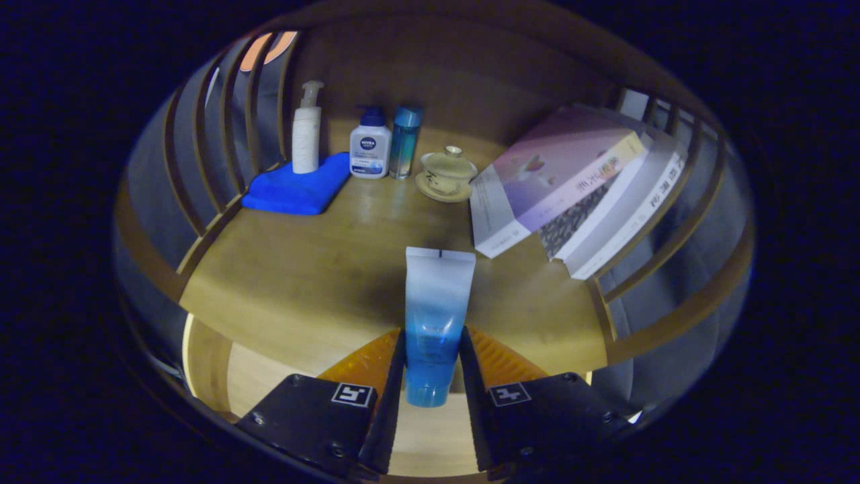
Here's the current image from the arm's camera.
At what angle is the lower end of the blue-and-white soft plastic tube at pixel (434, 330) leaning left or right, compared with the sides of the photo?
left by 5 deg
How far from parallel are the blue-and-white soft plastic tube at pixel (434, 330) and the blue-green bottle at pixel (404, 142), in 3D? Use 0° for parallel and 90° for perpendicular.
57 deg
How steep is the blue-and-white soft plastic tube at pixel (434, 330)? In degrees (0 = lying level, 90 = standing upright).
37 deg
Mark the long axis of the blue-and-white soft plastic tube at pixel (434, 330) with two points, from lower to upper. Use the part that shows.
(426, 408) and (440, 249)
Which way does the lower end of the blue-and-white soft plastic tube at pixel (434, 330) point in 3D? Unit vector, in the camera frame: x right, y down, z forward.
x=-0.07, y=0.99, z=-0.08
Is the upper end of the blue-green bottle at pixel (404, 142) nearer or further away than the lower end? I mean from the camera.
nearer
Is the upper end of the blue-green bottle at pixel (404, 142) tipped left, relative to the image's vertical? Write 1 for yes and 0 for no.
0
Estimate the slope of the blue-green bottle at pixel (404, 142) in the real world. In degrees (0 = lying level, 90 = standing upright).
86 deg
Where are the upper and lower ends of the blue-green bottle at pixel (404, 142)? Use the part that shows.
(410, 105) and (399, 179)
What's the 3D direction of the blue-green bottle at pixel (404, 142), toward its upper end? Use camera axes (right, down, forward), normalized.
x=0.16, y=-0.60, z=-0.78
